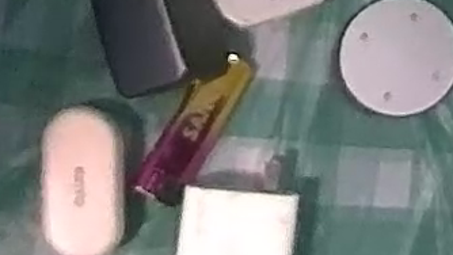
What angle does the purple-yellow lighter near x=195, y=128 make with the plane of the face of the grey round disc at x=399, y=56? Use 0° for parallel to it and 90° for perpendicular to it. 0°
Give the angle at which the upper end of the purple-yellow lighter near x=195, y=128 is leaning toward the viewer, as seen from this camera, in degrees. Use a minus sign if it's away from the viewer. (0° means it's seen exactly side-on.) -1
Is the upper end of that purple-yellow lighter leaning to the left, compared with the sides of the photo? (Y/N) N
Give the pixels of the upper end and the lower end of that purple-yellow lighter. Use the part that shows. x=242, y=57 and x=147, y=198
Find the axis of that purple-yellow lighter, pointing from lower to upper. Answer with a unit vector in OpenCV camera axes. x=0.53, y=-0.85, z=0.03
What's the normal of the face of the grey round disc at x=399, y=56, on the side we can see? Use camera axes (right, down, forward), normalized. x=0.05, y=-0.01, z=-1.00
